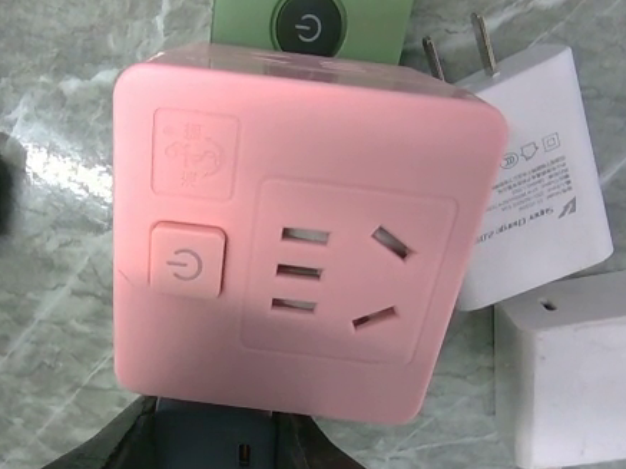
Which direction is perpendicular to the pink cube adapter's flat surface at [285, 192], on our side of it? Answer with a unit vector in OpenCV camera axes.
[0.06, 0.31, -0.95]
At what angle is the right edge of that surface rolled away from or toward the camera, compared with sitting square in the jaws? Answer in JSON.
{"direction": "toward", "degrees": 3}
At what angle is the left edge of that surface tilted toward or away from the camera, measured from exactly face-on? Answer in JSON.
{"direction": "toward", "degrees": 1}
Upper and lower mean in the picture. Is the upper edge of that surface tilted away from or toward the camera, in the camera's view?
Toward.
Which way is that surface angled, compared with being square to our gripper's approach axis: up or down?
Up.
